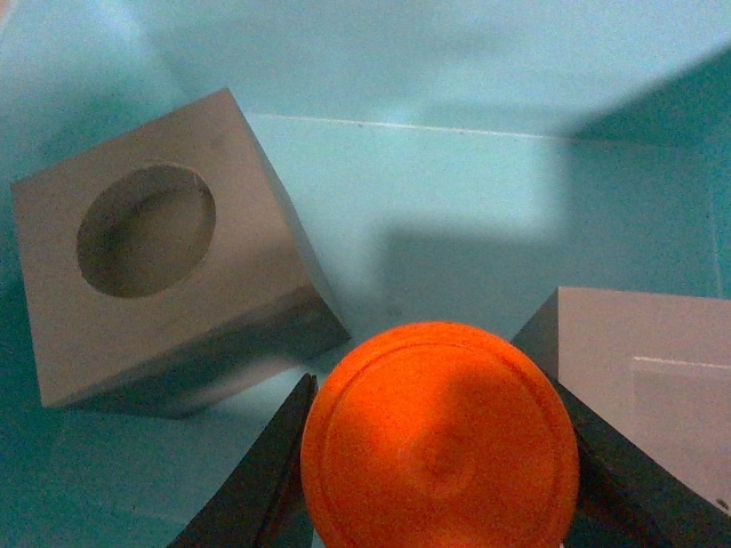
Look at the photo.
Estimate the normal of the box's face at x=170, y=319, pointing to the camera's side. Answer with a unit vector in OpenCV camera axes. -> x=-0.08, y=-0.38, z=-0.92
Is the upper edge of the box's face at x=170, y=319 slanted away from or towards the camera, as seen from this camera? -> Away from the camera.
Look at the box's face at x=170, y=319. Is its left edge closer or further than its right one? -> Further.
